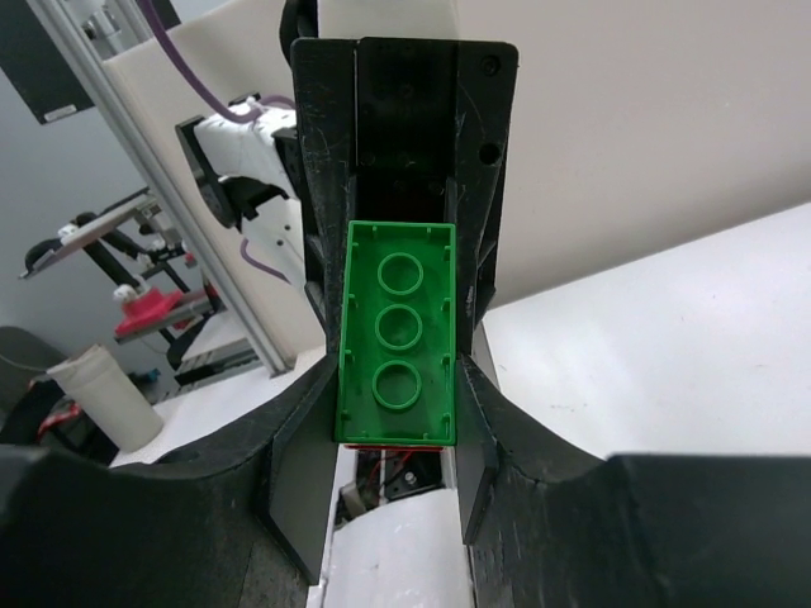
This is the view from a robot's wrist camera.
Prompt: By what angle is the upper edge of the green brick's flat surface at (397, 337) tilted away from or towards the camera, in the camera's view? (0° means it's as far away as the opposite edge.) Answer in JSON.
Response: {"direction": "away", "degrees": 15}

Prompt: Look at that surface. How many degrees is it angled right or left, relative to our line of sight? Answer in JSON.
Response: {"direction": "right", "degrees": 1}

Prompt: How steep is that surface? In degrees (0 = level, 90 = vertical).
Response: 48 degrees.

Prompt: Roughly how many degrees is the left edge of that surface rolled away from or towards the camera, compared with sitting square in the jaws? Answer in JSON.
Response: {"direction": "towards", "degrees": 3}

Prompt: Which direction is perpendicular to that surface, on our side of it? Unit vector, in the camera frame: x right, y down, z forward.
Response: (0.02, -0.33, -0.94)

